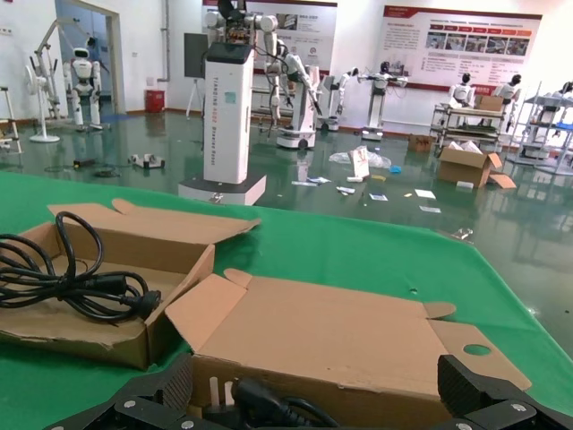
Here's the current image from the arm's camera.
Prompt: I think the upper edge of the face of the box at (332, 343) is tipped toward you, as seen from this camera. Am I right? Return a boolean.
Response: false

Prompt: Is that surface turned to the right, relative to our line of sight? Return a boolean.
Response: true

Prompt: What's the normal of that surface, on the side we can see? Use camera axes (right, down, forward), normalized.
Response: [0.12, -0.98, -0.16]

